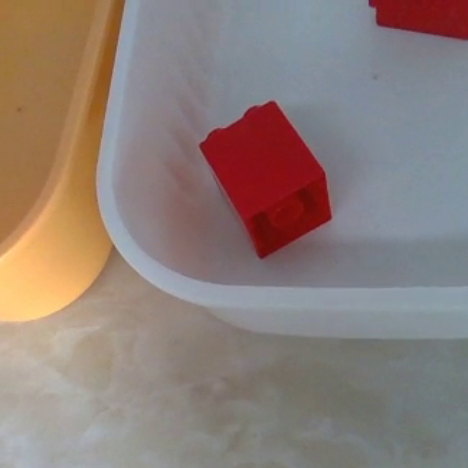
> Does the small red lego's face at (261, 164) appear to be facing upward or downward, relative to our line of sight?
Upward.
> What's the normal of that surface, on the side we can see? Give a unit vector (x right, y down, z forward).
(-0.22, -0.46, -0.86)
